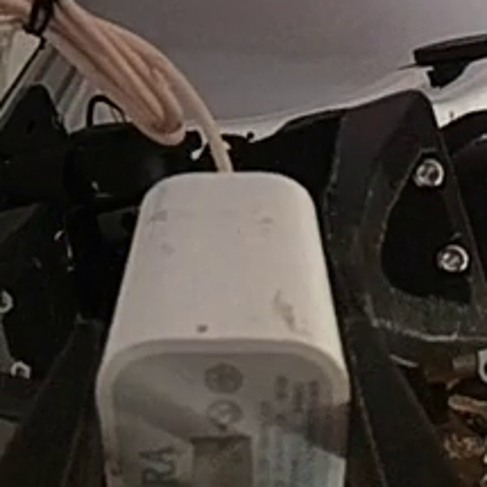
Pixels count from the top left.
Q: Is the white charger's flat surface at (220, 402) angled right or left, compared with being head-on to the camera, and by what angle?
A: 1 deg right
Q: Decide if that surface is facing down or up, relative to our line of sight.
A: down
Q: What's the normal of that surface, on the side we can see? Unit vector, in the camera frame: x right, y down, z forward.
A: (0.04, 0.27, -0.96)
